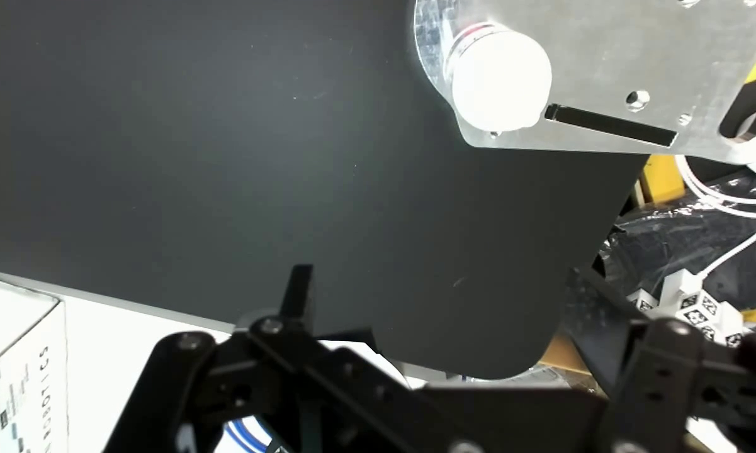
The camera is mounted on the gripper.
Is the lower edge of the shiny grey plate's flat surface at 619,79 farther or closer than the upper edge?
Farther.
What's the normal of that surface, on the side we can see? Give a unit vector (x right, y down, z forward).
[-0.06, 0.47, -0.88]
